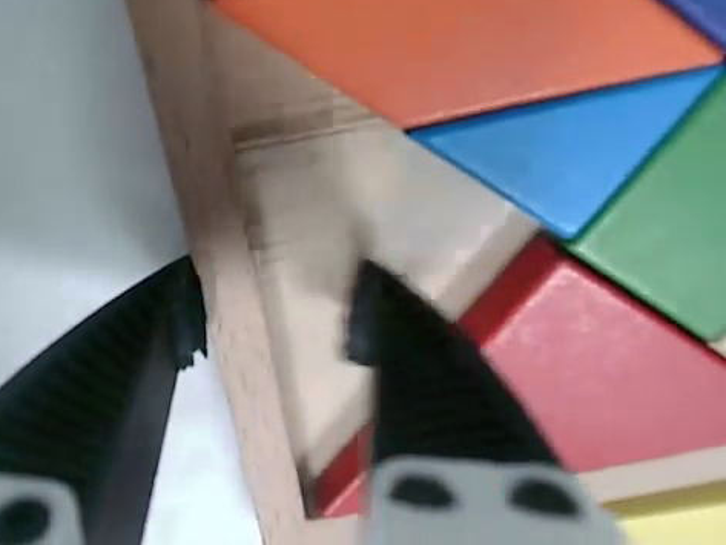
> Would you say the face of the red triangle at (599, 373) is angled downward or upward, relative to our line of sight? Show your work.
Normal (right, down, forward): (0.17, 0.50, -0.85)
Result: Down
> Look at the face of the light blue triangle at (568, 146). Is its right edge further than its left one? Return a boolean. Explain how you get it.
Normal (right, down, forward): (0.16, 0.47, -0.87)
Result: True
